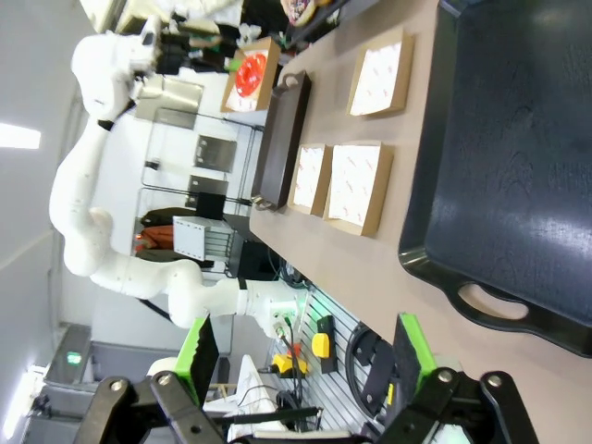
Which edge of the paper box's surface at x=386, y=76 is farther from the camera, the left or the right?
Left.

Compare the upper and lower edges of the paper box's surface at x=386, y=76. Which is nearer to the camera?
Lower.

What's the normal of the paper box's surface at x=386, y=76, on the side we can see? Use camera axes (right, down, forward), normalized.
(-0.93, -0.17, -0.33)

